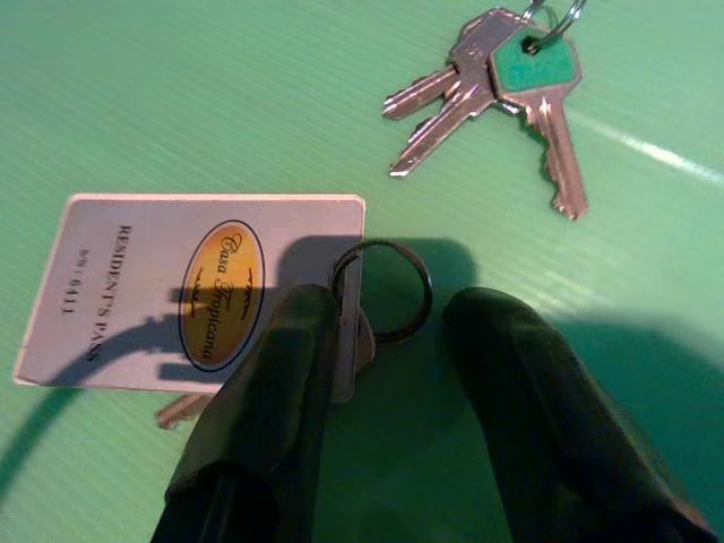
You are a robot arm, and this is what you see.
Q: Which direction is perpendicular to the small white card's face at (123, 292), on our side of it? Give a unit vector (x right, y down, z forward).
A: x=-0.08, y=-0.38, z=-0.92
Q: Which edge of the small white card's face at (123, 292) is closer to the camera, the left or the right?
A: the right edge
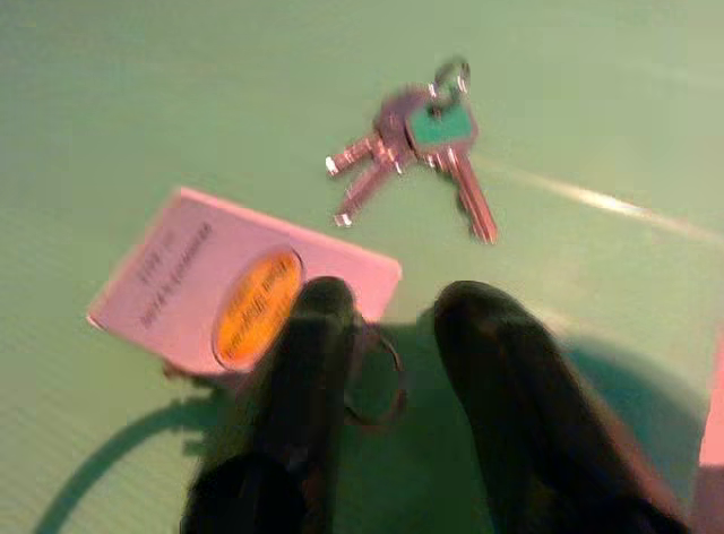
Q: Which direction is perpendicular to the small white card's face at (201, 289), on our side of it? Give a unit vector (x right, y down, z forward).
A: x=-0.21, y=-0.43, z=-0.88
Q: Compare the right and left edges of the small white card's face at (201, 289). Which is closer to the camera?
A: the right edge
